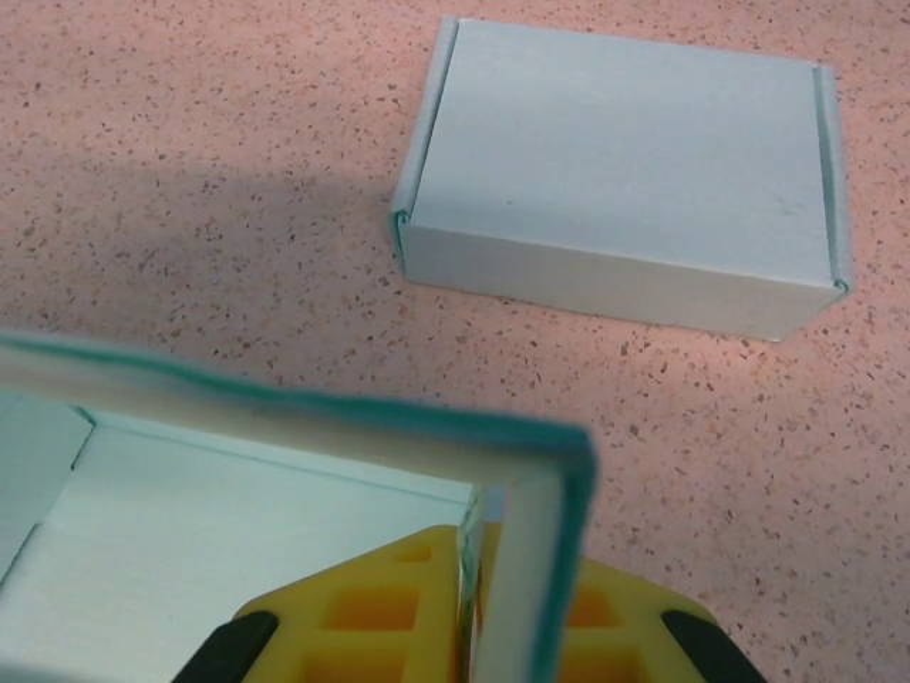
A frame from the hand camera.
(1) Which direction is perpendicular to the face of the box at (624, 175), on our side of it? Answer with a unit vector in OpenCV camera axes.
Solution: x=-0.01, y=-0.38, z=-0.92
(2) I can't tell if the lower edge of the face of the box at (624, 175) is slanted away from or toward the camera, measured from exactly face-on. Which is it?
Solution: toward
